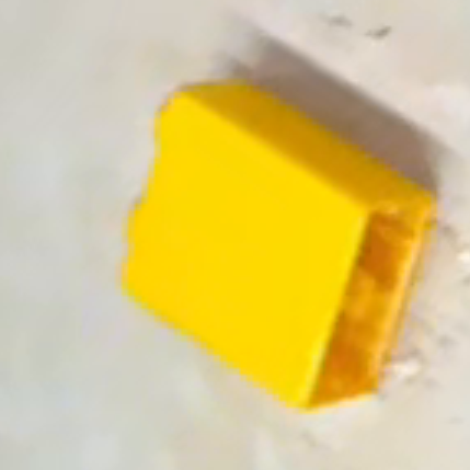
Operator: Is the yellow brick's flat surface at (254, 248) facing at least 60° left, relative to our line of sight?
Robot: No.
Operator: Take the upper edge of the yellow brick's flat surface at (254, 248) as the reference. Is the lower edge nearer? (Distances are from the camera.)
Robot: No.
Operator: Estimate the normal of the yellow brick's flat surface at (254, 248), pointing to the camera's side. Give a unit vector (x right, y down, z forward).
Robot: [-0.69, 0.10, -0.72]
